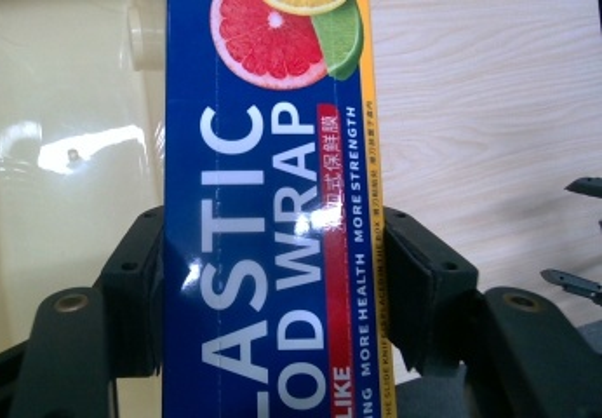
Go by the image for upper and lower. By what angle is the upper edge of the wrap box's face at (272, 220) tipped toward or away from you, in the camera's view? 6° away from me
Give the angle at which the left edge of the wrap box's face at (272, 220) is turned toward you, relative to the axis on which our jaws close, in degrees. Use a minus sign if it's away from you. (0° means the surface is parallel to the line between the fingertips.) 3
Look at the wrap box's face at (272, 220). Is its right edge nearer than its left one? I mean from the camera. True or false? false
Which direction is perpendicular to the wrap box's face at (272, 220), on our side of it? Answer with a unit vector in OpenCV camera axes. x=0.23, y=-0.14, z=-0.96
